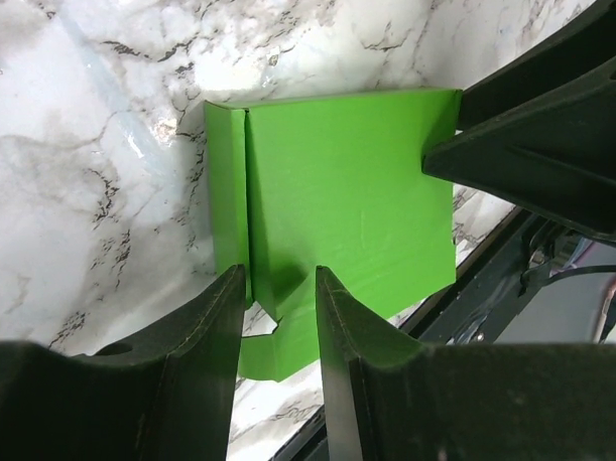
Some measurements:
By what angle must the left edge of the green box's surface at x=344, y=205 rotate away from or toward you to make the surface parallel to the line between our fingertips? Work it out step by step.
Normal (right, down, forward): (0.60, 0.20, -0.77)
Line between the fingertips: (1.00, 0.00, 0.03)
Result: turn it 36 degrees away from me
